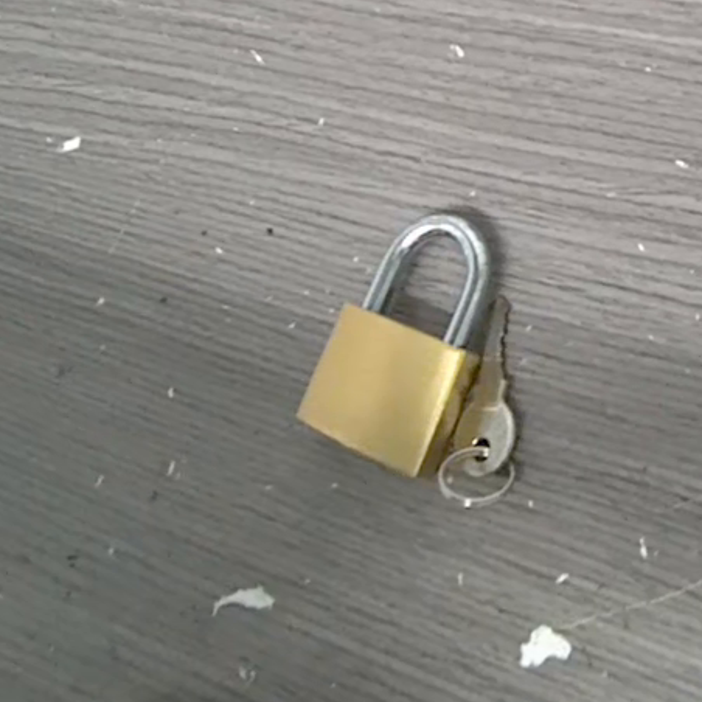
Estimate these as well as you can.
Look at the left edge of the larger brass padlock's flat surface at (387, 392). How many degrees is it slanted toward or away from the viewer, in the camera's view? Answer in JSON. {"direction": "away", "degrees": 36}
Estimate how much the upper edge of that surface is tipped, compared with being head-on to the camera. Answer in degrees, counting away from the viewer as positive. 10
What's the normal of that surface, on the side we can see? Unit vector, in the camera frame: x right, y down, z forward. (-0.60, -0.18, -0.78)
